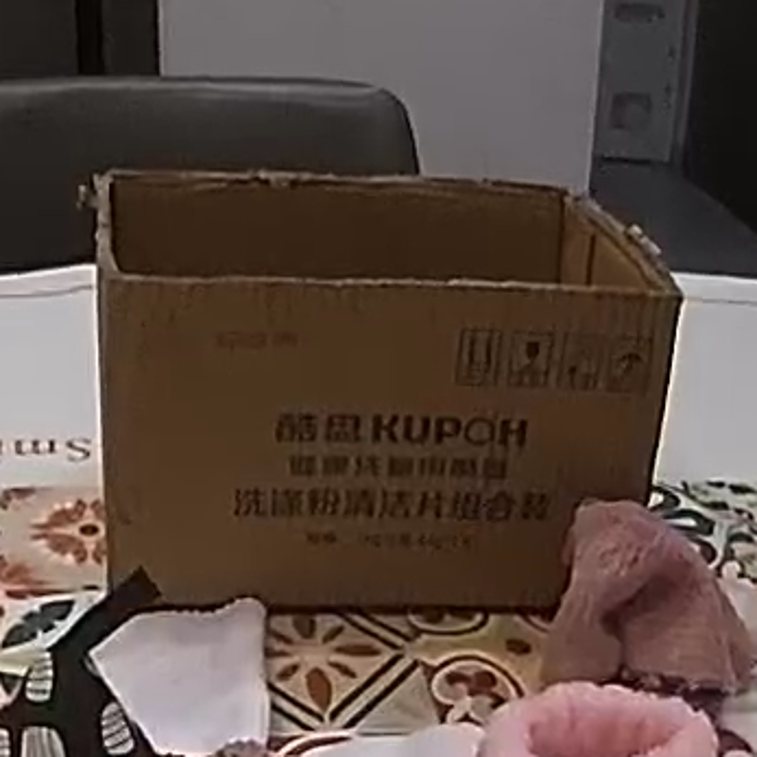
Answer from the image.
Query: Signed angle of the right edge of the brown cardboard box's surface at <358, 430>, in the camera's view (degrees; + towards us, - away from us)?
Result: -9
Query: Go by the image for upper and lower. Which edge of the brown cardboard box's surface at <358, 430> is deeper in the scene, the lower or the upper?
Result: Lower
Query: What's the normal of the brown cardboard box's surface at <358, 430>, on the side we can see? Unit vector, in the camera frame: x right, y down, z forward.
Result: (0.15, 0.43, -0.89)
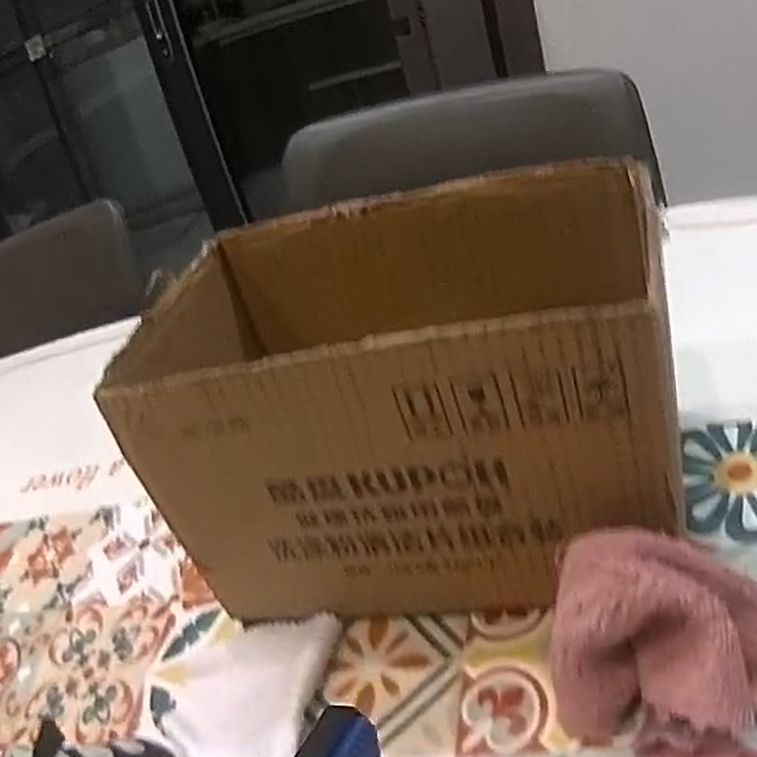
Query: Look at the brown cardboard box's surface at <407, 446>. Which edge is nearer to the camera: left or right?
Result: Right
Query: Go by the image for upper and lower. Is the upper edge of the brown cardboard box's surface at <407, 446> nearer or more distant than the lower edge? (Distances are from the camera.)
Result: Nearer
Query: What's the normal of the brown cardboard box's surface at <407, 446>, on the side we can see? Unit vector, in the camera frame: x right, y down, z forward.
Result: (-0.23, 0.59, -0.77)
